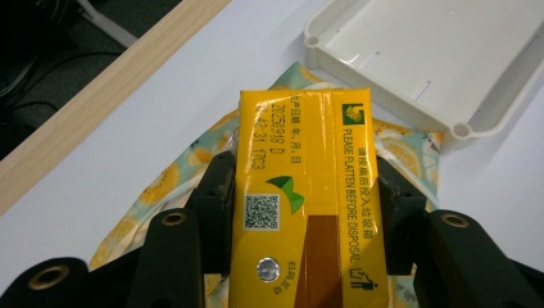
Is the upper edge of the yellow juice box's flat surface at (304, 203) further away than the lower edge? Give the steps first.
Normal (right, down, forward): [-0.04, -0.31, -0.95]
Result: Yes
